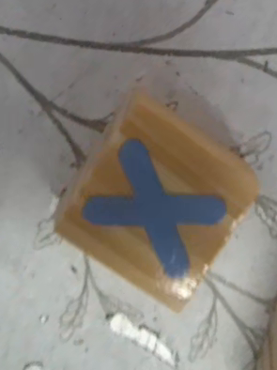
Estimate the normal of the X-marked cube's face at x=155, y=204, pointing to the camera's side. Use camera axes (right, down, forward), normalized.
x=0.04, y=0.34, z=-0.94
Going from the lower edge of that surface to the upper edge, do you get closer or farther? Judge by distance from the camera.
Closer
